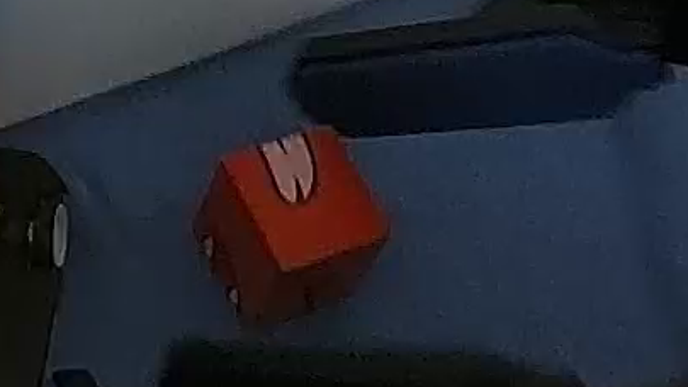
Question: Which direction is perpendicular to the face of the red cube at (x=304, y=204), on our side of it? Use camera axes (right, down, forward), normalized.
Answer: (0.34, -0.49, -0.81)

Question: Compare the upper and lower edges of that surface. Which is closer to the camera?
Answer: Lower

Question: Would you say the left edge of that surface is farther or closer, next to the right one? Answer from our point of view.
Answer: Closer

